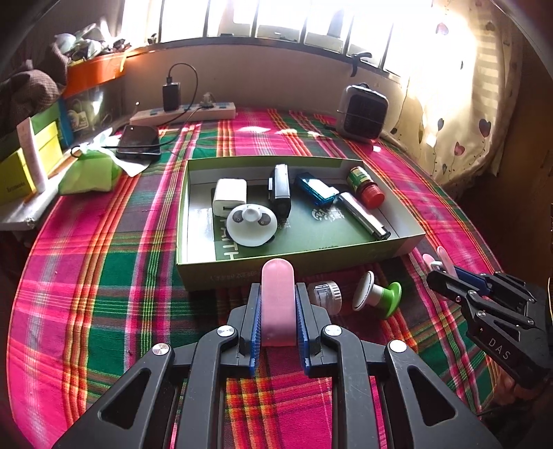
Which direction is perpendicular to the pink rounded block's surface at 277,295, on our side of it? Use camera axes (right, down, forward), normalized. (0.01, -0.66, -0.75)
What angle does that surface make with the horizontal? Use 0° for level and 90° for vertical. 8°
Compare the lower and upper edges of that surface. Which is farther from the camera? Upper
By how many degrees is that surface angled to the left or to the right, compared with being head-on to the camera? Right by 1°
